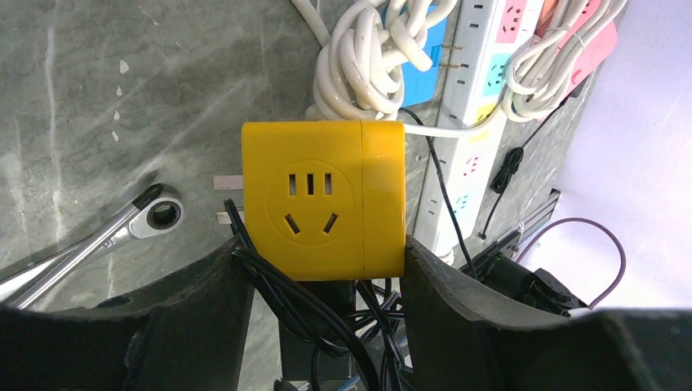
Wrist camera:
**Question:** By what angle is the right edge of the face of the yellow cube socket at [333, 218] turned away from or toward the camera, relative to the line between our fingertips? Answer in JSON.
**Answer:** {"direction": "away", "degrees": 2}

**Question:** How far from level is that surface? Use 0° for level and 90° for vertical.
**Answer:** 46°.

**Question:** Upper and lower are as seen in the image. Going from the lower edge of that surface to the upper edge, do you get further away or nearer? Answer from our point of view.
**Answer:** Nearer.

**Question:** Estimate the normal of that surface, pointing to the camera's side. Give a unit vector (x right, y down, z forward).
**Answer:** (0.04, 0.11, -0.99)

